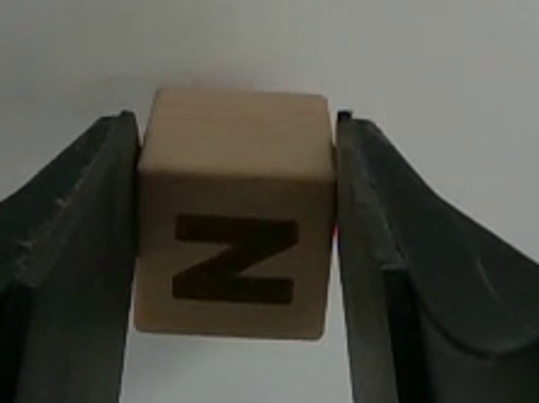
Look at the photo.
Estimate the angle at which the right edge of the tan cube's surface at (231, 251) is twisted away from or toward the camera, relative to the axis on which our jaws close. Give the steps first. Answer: Normal (right, down, forward): x=-0.03, y=0.52, z=-0.85
Line between the fingertips: x=1.00, y=-0.01, z=-0.01
Result: toward the camera by 2°
